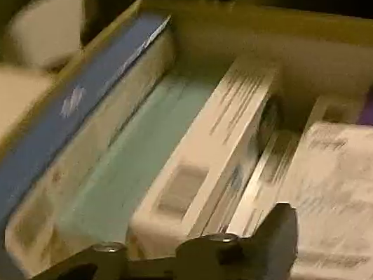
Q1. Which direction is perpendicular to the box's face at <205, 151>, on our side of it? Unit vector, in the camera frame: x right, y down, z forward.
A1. [-0.17, -0.72, -0.68]

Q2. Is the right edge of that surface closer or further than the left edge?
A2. Closer.

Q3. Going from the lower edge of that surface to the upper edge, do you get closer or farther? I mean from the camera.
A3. Farther.

